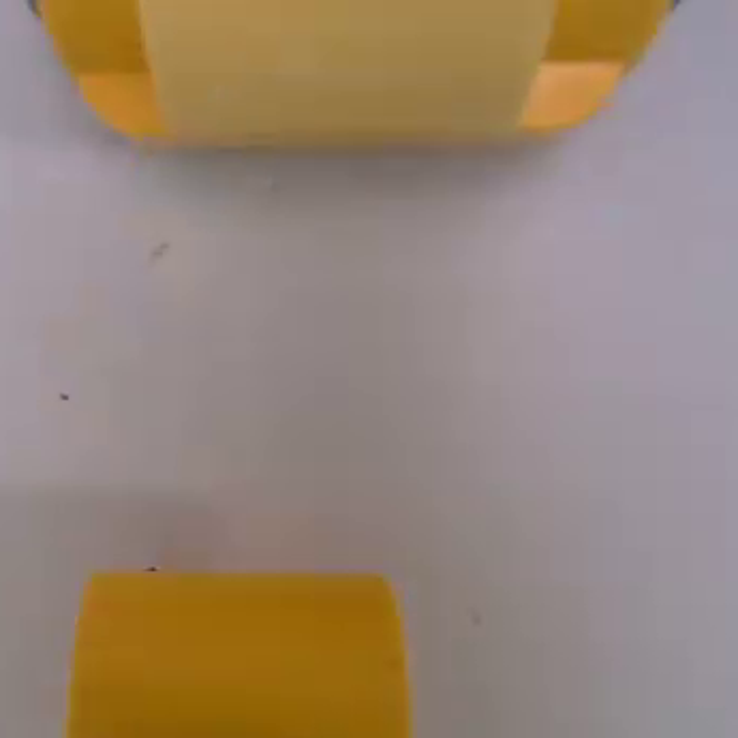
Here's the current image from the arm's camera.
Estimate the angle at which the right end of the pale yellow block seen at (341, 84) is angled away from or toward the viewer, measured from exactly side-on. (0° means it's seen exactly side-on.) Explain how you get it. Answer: Ends: right (547, 77); left (146, 93)
Axis, left to right (right, down, forward): [1.00, 0.00, 0.09]
Result: 3 degrees away
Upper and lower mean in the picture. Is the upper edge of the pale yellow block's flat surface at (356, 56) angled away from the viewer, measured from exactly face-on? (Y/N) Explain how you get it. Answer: Normal (right, down, forward): [0.05, 0.91, -0.42]
Result: N
